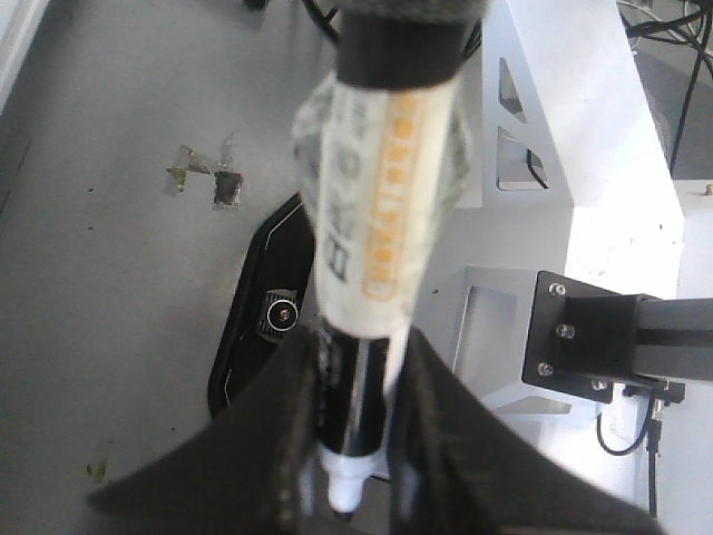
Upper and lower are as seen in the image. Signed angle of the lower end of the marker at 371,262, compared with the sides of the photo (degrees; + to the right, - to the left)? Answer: -7
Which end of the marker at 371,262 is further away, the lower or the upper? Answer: lower
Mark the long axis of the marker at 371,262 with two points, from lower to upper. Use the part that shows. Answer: 340,515 and 402,17
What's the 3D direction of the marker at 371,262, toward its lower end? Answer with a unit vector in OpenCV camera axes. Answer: (-0.08, 0.79, 0.61)
